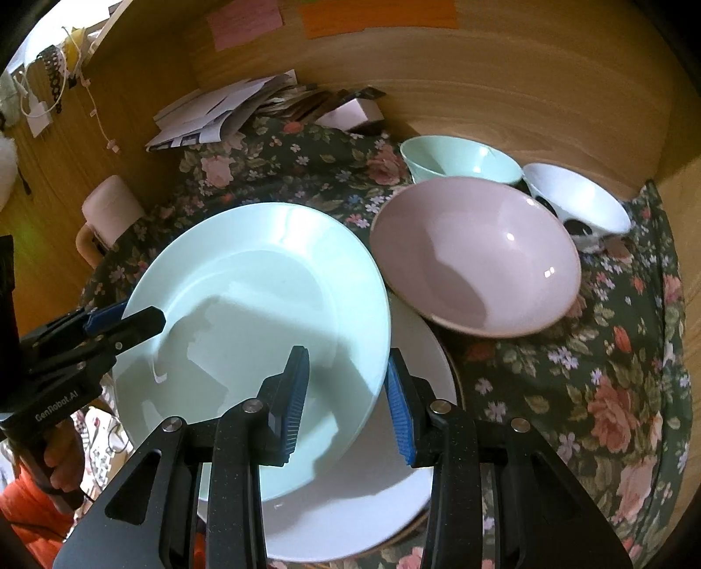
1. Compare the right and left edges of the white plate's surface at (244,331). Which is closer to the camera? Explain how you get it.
Normal (right, down, forward): x=-0.16, y=-0.50, z=-0.85
Result: right
